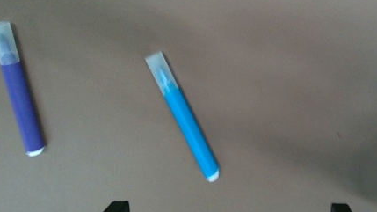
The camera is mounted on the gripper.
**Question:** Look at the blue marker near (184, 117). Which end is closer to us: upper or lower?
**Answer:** Upper.

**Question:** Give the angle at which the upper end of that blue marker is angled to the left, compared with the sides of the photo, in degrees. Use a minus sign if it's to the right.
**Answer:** 27

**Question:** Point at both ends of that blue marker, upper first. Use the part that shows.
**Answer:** (152, 54) and (215, 180)

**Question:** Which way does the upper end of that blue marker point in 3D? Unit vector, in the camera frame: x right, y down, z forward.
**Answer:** [-0.42, -0.86, -0.29]

